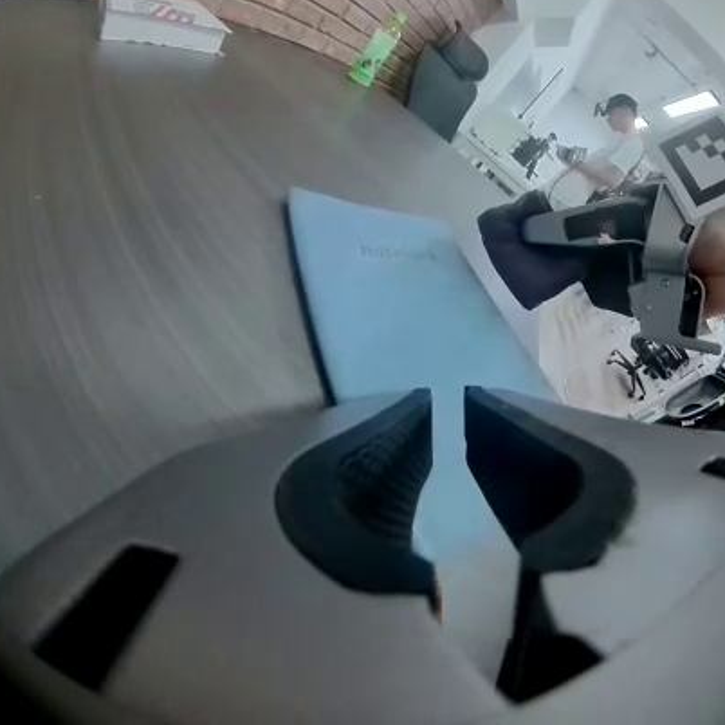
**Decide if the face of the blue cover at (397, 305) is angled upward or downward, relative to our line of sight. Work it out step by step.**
Normal (right, down, forward): [0.40, -0.41, -0.82]
Result: Up

